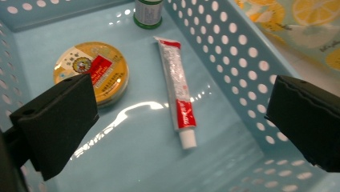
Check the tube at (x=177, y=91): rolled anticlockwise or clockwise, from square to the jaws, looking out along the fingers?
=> anticlockwise
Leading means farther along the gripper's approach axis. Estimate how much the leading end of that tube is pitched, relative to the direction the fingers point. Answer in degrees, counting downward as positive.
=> -48
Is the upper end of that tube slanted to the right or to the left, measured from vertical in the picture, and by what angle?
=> 12° left
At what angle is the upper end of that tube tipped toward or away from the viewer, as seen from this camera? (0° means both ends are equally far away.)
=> 28° away
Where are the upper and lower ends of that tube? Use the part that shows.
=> (x=165, y=34) and (x=189, y=148)
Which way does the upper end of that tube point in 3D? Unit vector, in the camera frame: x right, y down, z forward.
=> x=-0.17, y=-0.90, z=0.40
